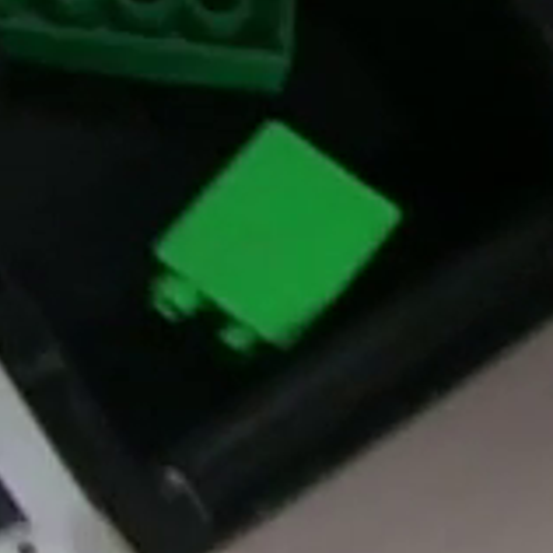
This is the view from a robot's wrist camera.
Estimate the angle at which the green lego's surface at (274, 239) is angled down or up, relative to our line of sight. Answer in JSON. {"direction": "up", "degrees": 16}
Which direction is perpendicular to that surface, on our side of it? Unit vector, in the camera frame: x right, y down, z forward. x=0.12, y=-0.24, z=-0.96
